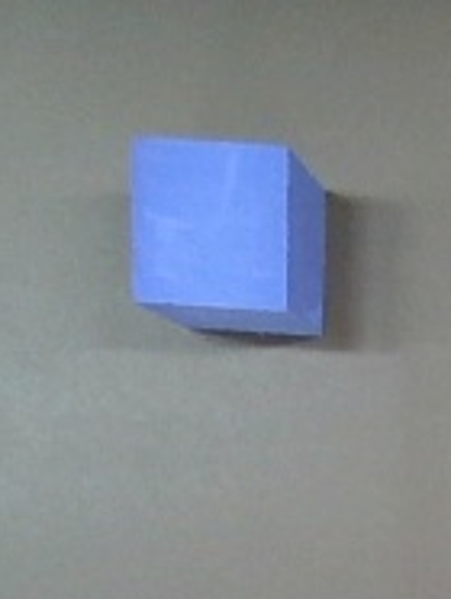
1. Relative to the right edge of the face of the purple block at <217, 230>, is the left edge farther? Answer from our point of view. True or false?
true
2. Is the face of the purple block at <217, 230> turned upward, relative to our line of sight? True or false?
true
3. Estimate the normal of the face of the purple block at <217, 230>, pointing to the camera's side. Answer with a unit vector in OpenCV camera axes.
[-0.26, -0.18, -0.95]
